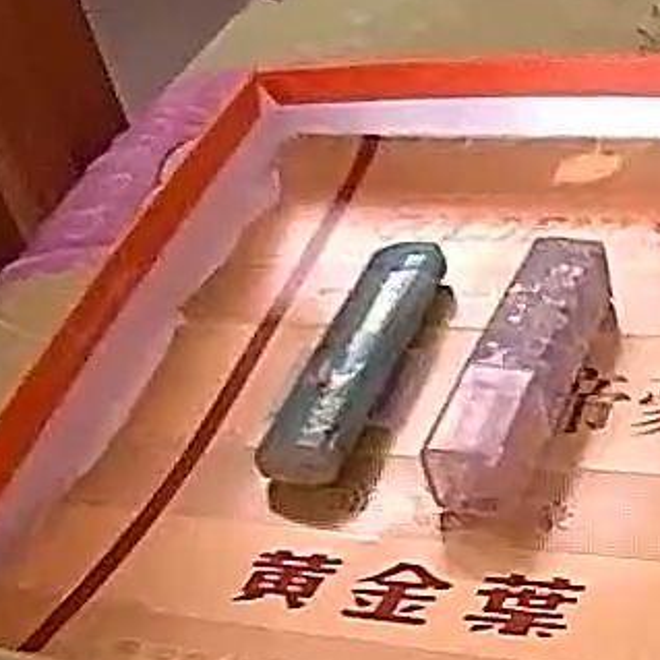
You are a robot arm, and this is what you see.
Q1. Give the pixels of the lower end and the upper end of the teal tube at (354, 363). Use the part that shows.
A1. (284, 488) and (427, 239)

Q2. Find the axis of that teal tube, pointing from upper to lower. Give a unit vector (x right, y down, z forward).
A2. (-0.40, 0.65, -0.64)

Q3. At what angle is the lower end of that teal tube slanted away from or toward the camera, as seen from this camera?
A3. toward the camera by 40°

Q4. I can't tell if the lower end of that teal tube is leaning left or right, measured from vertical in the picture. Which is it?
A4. left

